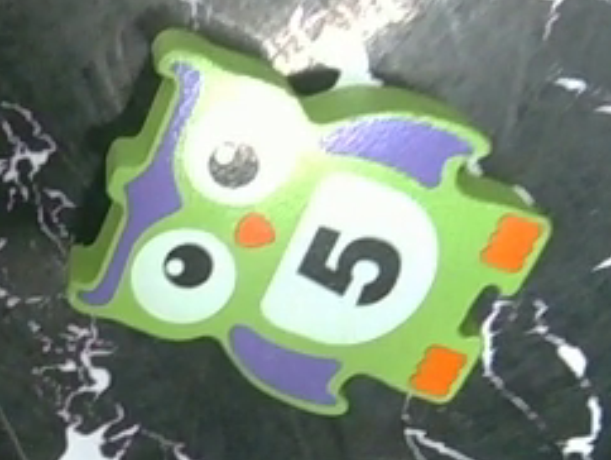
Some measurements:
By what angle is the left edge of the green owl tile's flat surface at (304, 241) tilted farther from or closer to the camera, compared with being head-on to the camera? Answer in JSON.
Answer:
{"direction": "closer", "degrees": 10}
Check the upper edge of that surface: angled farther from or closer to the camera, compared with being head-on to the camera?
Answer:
closer
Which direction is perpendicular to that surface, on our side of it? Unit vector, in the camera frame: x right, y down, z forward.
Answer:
[0.17, 0.34, -0.92]
